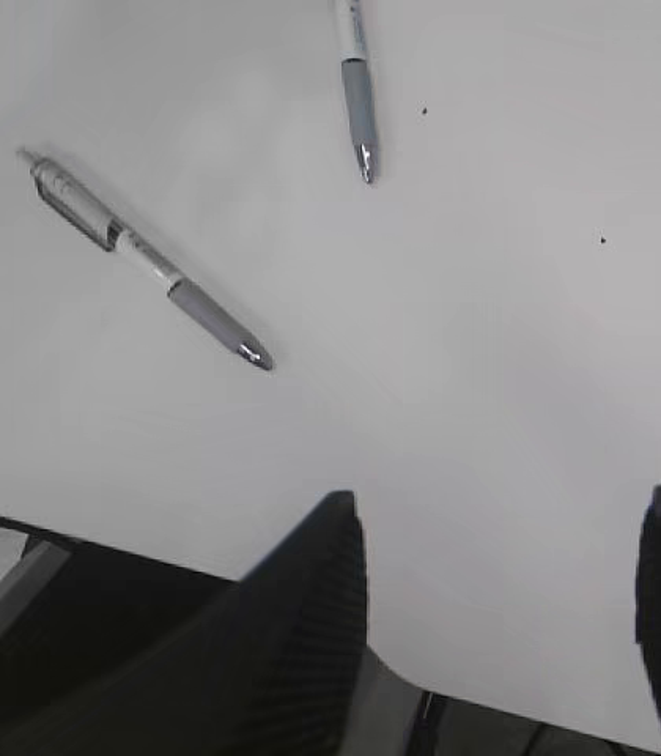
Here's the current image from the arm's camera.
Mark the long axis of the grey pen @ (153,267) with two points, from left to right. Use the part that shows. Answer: (17,152) and (272,366)
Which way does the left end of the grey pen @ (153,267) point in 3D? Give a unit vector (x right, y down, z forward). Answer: x=-0.74, y=-0.64, z=0.20
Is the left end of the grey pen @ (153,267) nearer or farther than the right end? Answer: farther
